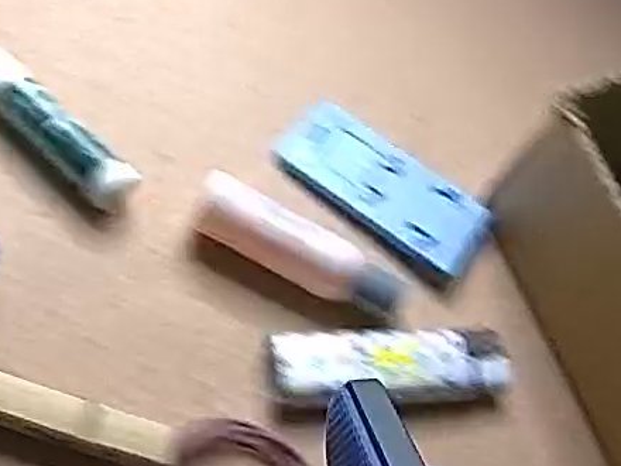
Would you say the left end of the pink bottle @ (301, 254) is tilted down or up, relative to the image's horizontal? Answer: up
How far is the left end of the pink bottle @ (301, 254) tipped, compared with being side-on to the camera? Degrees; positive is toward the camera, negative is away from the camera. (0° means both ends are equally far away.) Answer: 9
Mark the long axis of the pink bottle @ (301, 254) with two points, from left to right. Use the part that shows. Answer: (196, 198) and (407, 310)
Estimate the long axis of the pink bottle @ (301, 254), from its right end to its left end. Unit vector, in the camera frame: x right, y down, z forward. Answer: (-0.87, -0.46, -0.15)
